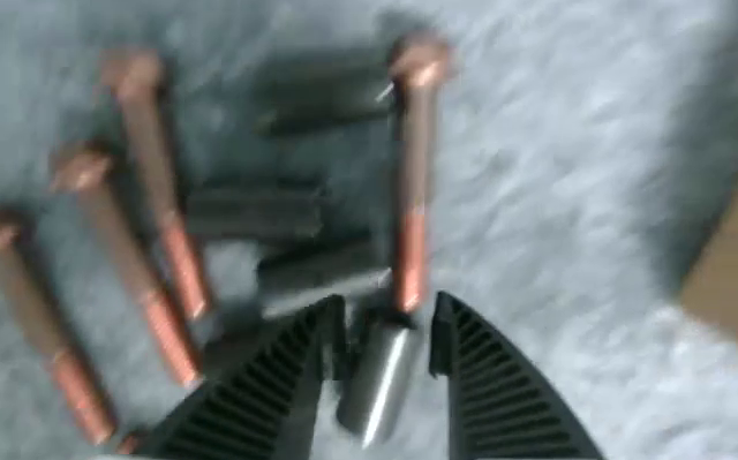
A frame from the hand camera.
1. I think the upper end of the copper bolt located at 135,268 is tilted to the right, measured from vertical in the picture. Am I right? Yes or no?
no
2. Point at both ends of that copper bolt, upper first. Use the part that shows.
71,149 and 194,380
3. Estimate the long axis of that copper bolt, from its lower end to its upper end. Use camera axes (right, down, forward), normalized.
x=-0.40, y=-0.90, z=-0.19
